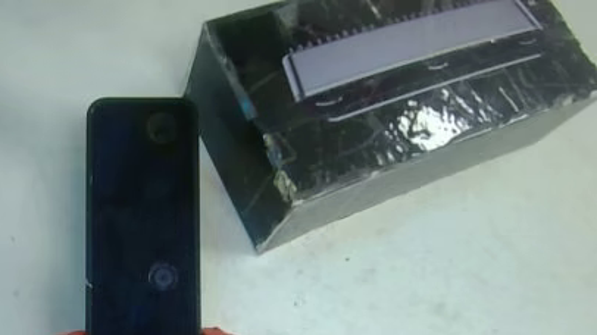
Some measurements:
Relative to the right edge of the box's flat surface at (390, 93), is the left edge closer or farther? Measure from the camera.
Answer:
Closer.
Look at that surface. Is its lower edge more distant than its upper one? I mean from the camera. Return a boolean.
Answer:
False
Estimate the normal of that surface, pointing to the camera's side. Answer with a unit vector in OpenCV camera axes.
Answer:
x=0.40, y=-0.53, z=-0.75
